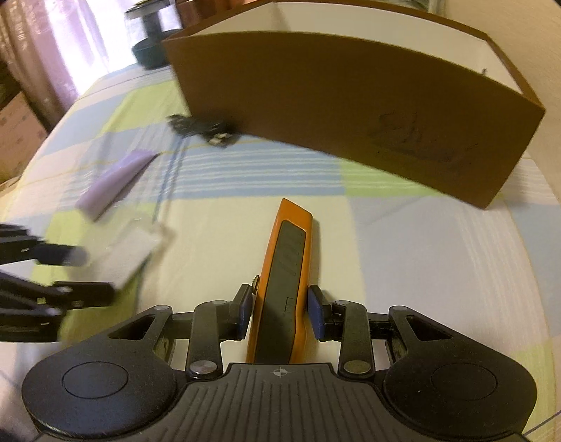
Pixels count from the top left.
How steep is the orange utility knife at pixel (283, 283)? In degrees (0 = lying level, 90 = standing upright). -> 11 deg
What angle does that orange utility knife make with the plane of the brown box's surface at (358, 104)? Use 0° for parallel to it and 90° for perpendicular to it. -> 67 deg
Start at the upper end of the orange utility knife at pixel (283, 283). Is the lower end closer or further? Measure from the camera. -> closer
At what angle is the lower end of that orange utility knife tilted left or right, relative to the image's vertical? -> 9 deg left
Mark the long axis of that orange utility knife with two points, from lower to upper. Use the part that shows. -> (270, 366) and (295, 200)
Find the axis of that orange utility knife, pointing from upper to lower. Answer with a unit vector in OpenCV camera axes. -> (-0.14, 0.71, -0.69)
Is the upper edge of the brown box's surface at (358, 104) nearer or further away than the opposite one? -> nearer
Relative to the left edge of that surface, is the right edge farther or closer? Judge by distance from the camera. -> closer
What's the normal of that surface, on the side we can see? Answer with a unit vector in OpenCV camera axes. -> (-0.44, 0.78, -0.44)
